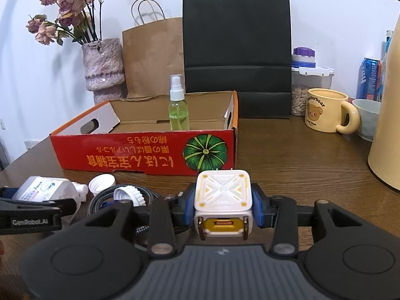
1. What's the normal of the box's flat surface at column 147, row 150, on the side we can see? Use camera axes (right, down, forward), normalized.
[-0.14, 0.51, -0.85]
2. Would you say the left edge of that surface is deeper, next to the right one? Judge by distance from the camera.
Yes.
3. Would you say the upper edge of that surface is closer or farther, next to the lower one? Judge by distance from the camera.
Closer.
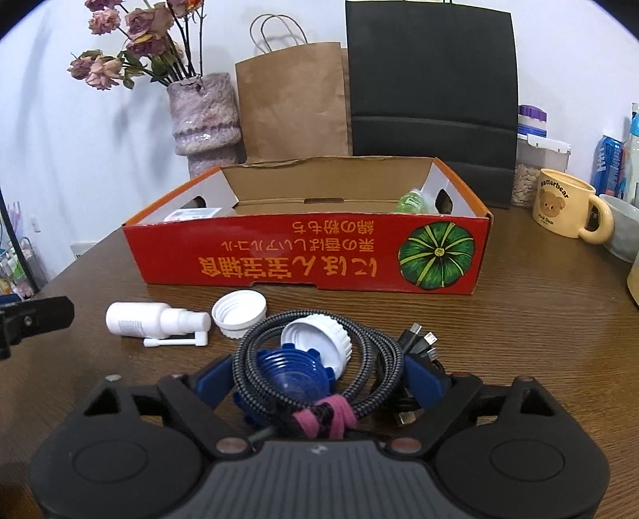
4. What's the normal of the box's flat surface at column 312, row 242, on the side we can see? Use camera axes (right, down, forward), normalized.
[-0.16, 0.55, -0.82]
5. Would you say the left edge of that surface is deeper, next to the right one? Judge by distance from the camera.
Yes.
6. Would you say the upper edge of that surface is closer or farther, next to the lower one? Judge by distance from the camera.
Closer.
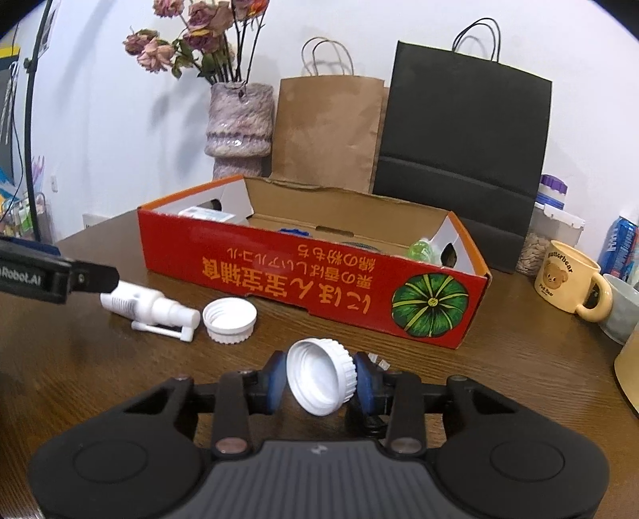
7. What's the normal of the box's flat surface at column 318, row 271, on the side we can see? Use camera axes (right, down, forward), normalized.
[-0.28, 0.42, -0.87]
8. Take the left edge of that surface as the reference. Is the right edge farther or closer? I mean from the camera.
Closer.
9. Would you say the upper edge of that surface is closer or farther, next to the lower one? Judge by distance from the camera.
Closer.
